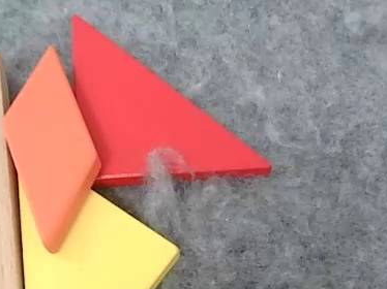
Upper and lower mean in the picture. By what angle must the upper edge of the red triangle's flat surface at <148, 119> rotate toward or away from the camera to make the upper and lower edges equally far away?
turn it 32 deg toward the camera

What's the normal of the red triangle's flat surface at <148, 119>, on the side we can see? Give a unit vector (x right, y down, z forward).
(0.04, -0.49, -0.87)

